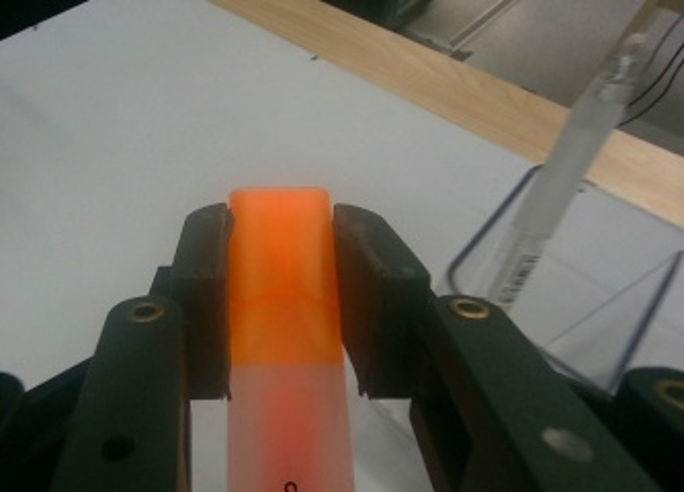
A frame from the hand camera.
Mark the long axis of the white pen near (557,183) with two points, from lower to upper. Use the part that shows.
(491,303) and (640,35)
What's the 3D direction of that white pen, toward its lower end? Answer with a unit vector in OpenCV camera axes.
x=-0.27, y=0.85, z=0.45
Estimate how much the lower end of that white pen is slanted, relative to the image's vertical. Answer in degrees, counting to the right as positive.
-29
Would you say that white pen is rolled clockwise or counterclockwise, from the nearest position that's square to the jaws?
Clockwise.
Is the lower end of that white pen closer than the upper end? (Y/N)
N
